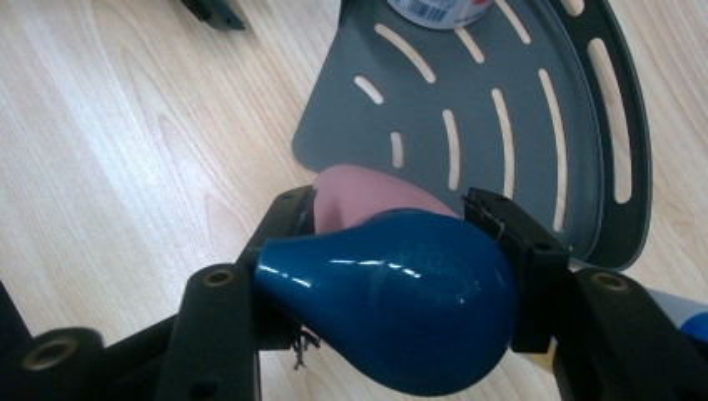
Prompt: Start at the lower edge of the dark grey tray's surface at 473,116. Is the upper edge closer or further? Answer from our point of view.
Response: Further.

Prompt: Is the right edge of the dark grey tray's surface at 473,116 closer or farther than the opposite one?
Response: Farther.

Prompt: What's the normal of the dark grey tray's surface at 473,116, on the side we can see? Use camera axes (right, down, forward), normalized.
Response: x=0.11, y=-0.08, z=-0.99

